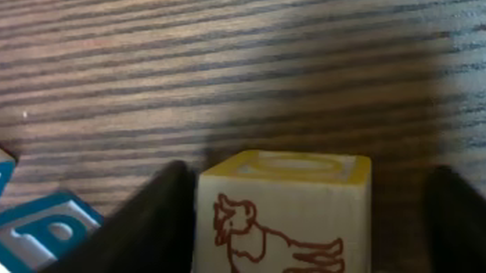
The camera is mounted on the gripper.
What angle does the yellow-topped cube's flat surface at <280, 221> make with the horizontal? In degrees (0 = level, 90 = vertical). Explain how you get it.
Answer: Normal (right, down, forward): x=-0.22, y=0.11, z=-0.97
Up: x=-0.32, y=0.11, z=-0.94
Result: 6 deg.
